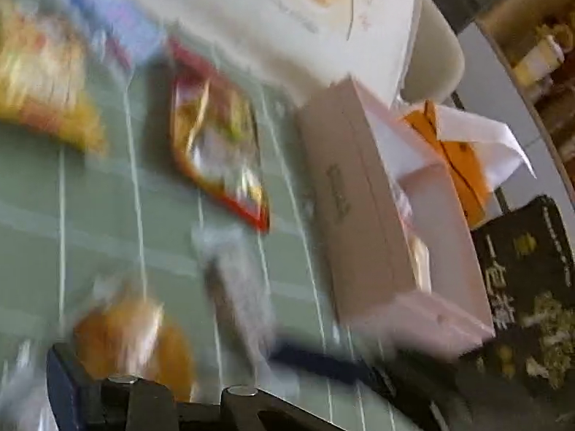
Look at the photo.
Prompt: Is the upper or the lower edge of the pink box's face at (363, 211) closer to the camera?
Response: the lower edge

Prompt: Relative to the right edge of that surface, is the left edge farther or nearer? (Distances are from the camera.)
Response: farther

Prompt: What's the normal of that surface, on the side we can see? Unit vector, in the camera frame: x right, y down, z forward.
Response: x=-0.61, y=-0.32, z=-0.72

